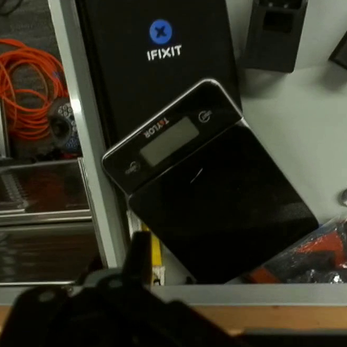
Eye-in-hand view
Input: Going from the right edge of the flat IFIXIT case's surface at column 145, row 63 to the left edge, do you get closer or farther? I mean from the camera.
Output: farther
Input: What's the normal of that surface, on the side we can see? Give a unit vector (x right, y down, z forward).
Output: [-0.18, 0.25, -0.95]
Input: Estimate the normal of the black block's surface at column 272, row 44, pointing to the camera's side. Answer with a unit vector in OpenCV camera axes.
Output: [-0.21, 0.26, -0.94]
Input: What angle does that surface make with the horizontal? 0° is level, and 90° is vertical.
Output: 5 degrees
